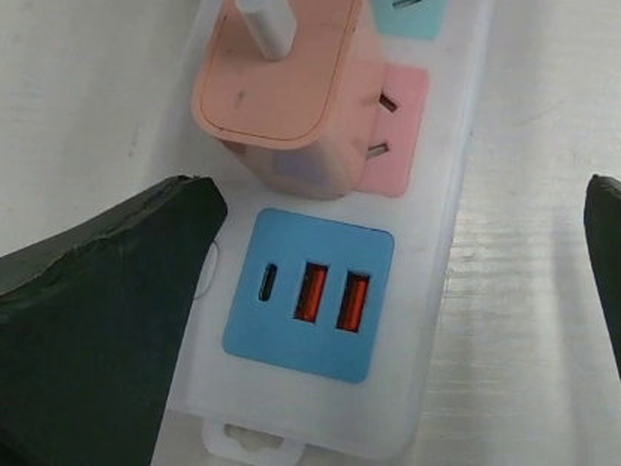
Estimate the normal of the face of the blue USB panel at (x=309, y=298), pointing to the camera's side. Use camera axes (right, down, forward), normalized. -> x=-0.24, y=-0.10, z=-0.97
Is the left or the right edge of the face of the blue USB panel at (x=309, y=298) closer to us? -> right
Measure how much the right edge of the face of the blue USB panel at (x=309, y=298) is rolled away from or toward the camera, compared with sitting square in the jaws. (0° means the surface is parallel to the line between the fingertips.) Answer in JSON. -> {"direction": "toward", "degrees": 7}
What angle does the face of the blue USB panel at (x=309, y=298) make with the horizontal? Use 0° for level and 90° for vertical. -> 7 degrees
